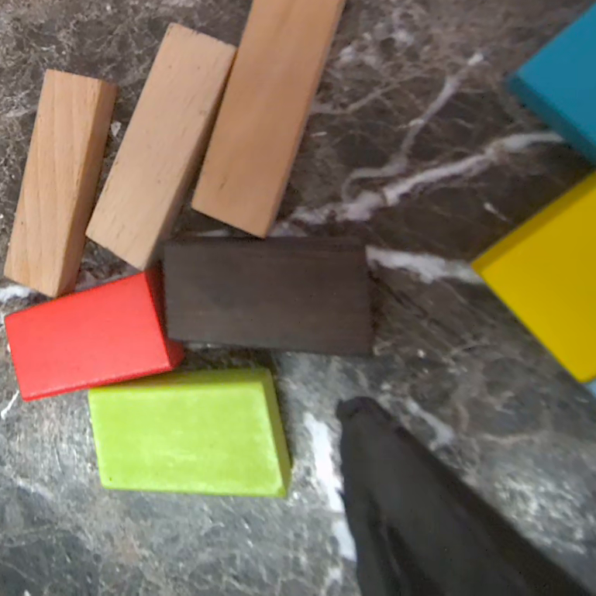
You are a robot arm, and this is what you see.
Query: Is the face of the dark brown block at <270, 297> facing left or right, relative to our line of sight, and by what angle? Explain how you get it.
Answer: Normal (right, down, forward): [-0.13, 0.23, -0.97]
Result: 10° left
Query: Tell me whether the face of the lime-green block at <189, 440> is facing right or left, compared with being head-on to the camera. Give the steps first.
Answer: Normal (right, down, forward): [-0.09, 0.20, -0.97]
Result: left
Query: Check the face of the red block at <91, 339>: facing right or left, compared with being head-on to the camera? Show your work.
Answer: Normal (right, down, forward): [-0.08, 0.22, -0.97]
Result: left
